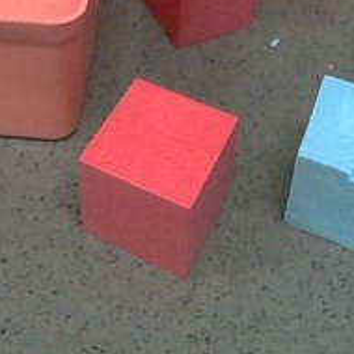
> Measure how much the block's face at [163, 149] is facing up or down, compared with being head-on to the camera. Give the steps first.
Normal (right, down, forward): x=0.06, y=-0.58, z=-0.81
Result: 37° up.
